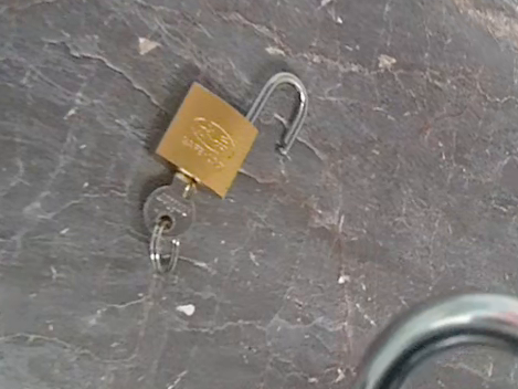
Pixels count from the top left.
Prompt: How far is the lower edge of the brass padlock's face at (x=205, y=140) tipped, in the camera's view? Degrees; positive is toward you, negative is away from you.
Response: 4

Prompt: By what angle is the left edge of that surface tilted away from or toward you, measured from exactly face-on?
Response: toward by 19 degrees

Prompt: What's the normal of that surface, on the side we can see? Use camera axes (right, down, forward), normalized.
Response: x=0.38, y=0.00, z=-0.92

